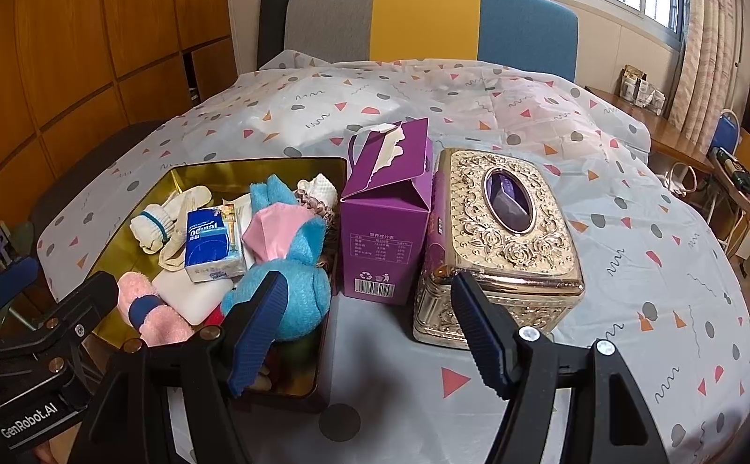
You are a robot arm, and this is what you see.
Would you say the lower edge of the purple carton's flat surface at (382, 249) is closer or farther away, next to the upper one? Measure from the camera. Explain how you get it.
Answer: Normal (right, down, forward): (-0.13, 0.69, -0.71)
Result: Farther away.
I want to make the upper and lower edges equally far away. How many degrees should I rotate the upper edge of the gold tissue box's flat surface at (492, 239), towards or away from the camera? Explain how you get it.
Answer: Normal (right, down, forward): (0.03, -0.70, -0.72)
Result: Turn it towards the camera by 45°.
